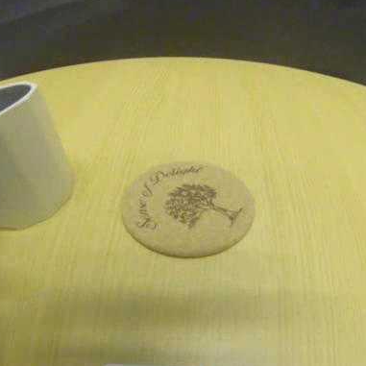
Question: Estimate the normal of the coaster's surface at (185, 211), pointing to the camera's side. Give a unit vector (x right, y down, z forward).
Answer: (0.01, -0.74, -0.68)

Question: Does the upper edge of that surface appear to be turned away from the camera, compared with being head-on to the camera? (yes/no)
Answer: yes

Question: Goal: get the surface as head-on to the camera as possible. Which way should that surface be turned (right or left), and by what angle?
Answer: turn it left by 1°

